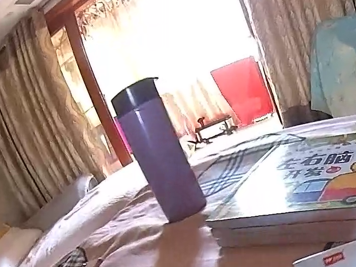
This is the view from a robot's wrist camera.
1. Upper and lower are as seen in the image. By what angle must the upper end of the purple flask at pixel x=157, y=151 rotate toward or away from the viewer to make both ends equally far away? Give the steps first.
Ends: upper x=130, y=84; lower x=188, y=217
Axis, lower to upper (right, down, forward): [-0.41, -0.91, -0.05]
Result: turn it 4 deg away from the viewer
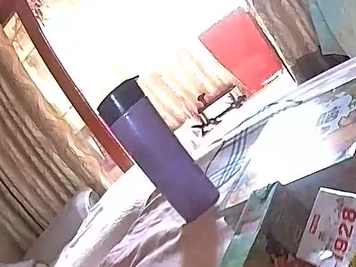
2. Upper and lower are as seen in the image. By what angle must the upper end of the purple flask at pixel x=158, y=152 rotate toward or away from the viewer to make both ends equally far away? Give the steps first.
Ends: upper x=113, y=90; lower x=208, y=210
Axis, lower to upper (right, down, forward): [-0.64, -0.76, -0.11]
Result: turn it 7 deg away from the viewer
